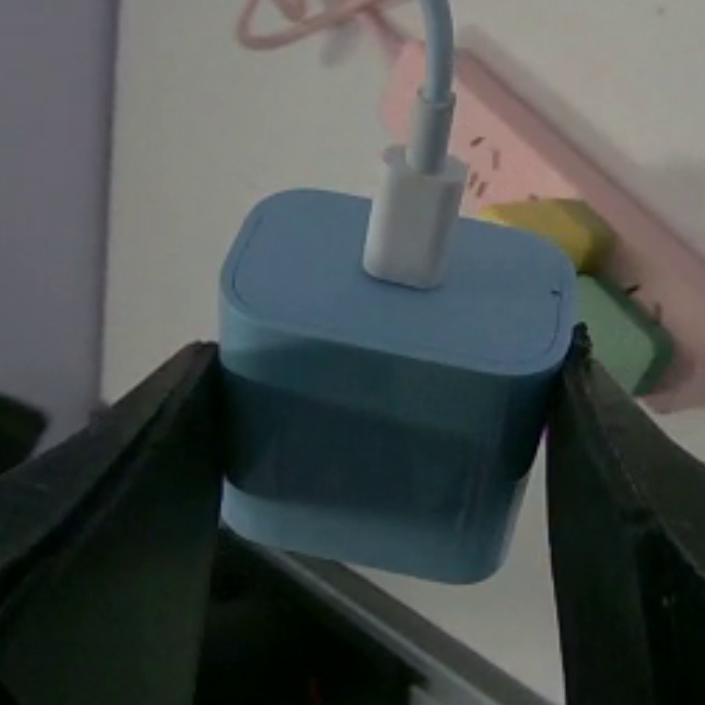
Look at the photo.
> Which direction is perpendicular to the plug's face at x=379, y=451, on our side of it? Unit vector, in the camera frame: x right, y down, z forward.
[-0.22, 0.64, -0.74]
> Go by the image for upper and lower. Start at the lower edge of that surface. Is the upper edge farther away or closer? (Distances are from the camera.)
closer
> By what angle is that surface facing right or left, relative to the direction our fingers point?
left by 10°
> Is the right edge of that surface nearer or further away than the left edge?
nearer
